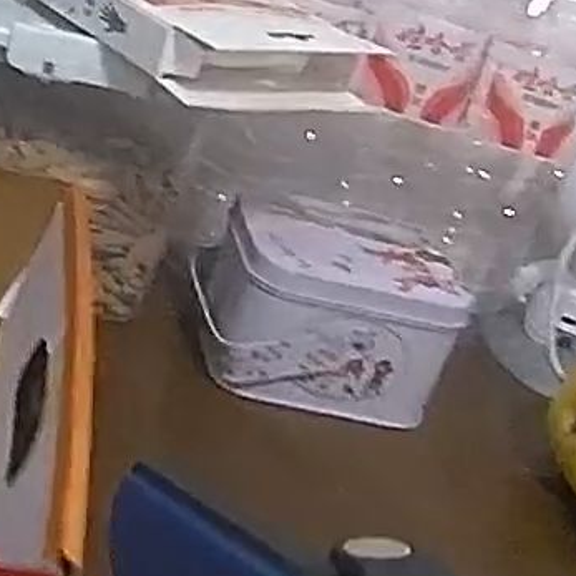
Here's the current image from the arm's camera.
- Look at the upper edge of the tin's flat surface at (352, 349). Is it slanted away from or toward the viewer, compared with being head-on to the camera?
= toward
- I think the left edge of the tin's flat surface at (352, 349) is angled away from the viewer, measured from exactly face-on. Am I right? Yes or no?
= no
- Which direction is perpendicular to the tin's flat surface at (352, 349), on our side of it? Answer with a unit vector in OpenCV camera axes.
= x=0.24, y=0.44, z=-0.86
